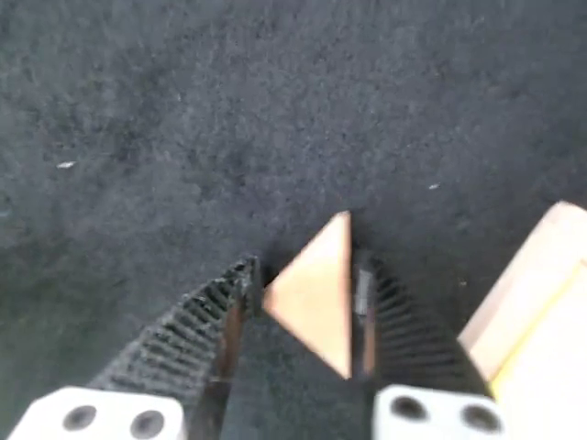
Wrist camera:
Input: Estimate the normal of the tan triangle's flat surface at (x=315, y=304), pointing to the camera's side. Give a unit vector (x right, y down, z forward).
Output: (-0.12, 0.18, -0.98)
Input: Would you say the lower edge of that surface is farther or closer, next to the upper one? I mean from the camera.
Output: farther
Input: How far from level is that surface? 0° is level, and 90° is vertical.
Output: 4°
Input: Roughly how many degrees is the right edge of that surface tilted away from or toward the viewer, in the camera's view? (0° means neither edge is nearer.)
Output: toward the viewer by 4°
